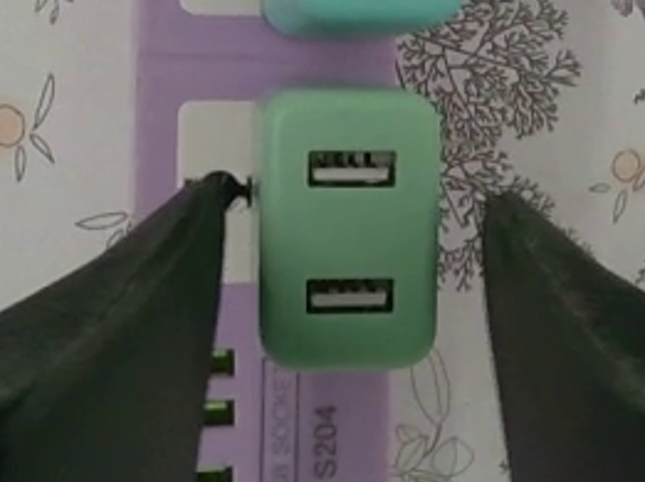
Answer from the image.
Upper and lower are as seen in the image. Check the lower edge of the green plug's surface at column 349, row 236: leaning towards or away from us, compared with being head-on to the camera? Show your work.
Normal (right, down, forward): [0.12, 0.17, -0.98]
Result: away from us

